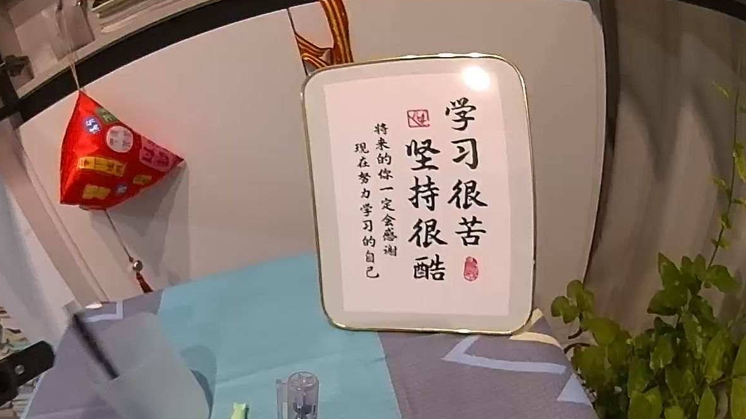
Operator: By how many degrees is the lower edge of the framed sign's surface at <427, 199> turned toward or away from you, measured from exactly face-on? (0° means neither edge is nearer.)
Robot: away by 1 degree
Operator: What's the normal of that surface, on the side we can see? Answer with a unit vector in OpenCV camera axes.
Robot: (-0.19, 0.05, -0.98)
